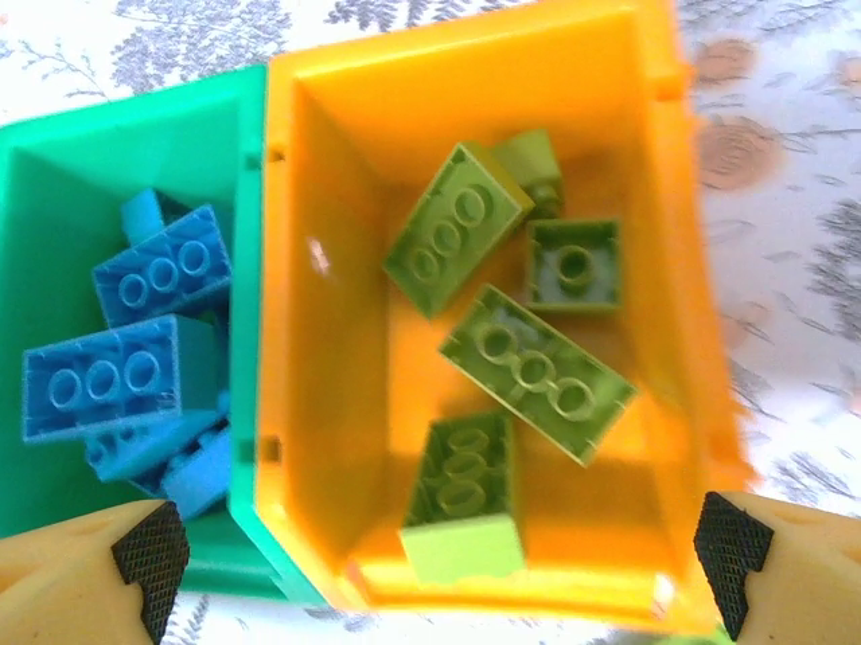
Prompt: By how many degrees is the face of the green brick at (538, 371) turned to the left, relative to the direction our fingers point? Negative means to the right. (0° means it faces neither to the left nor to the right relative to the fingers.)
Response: 19

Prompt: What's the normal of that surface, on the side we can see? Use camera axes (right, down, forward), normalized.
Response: [-0.29, -0.15, -0.94]

